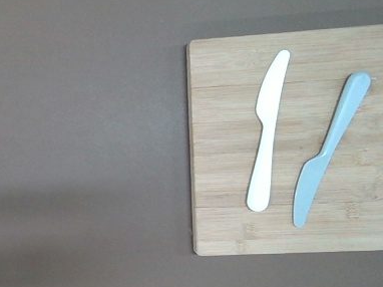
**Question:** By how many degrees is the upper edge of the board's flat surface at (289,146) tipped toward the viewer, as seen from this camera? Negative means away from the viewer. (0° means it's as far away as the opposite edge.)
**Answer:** -1

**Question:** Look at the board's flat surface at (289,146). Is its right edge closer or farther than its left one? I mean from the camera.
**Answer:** Farther.

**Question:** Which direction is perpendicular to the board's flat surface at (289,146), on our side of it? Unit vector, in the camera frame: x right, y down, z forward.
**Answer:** (0.22, -0.03, -0.97)

